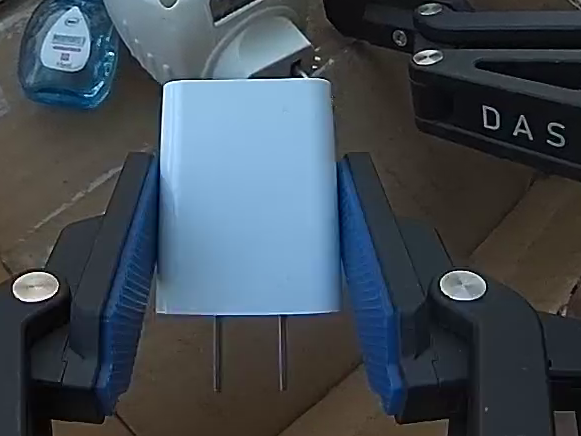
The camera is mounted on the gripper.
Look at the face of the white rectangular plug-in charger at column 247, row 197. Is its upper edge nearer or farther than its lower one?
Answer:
farther
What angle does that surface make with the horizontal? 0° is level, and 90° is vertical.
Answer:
8 deg
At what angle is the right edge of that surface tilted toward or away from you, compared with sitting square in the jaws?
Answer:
4 deg toward
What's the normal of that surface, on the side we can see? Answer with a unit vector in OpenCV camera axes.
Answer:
x=0.01, y=-0.13, z=-0.99
